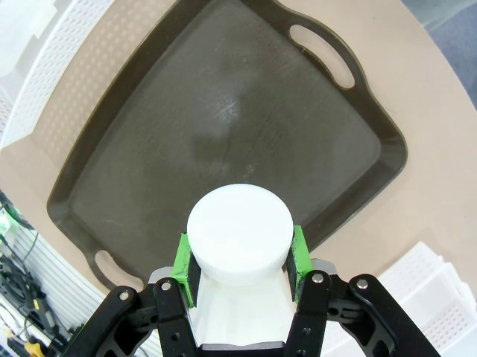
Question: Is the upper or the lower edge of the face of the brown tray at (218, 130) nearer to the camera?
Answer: upper

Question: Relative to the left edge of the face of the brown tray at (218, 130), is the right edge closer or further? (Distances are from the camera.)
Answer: closer

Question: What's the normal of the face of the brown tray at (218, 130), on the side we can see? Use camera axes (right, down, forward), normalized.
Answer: [-0.09, 0.32, -0.94]

